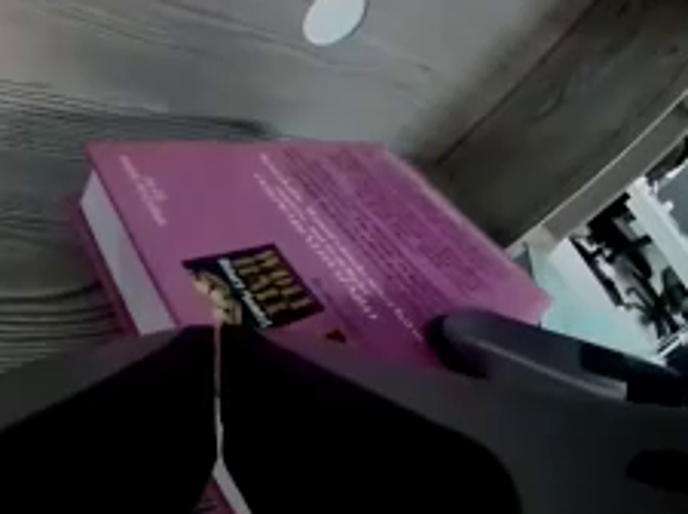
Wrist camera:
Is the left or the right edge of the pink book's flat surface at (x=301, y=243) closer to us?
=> The left edge.
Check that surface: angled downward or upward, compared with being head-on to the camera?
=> Upward.
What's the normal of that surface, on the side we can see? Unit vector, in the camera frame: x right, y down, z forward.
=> [0.52, -0.62, -0.59]
